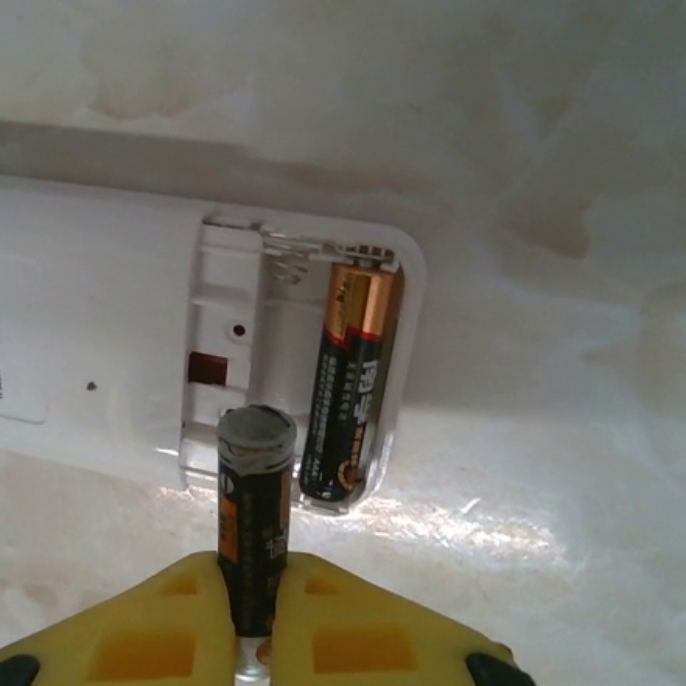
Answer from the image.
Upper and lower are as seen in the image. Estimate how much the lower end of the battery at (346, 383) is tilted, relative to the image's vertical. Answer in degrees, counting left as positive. 9
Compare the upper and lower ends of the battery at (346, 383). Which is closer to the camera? Upper
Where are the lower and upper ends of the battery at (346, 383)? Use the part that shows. (327, 501) and (364, 266)
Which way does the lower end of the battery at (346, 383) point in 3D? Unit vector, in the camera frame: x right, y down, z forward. (-0.14, 0.95, 0.28)
